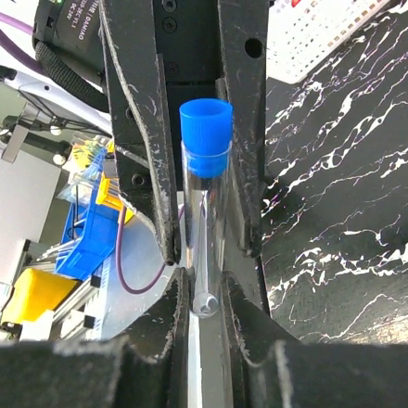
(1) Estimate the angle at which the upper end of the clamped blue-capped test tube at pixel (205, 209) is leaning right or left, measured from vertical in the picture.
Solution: right by 1 deg
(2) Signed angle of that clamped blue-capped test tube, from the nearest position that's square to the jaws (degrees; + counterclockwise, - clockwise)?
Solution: -2
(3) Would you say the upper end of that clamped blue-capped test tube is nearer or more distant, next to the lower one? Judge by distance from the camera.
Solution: nearer
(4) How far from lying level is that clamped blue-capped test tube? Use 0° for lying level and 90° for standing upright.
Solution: 37 deg
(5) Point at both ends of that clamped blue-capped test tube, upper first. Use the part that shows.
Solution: (208, 98) and (203, 317)
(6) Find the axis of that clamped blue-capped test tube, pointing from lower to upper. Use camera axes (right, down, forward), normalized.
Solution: (0.01, -0.82, -0.57)
